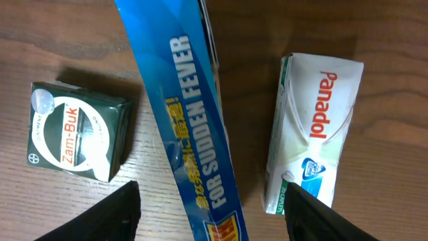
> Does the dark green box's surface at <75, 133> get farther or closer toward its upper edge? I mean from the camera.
closer
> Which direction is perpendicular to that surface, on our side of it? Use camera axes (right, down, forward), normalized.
[0.02, 0.25, -0.97]
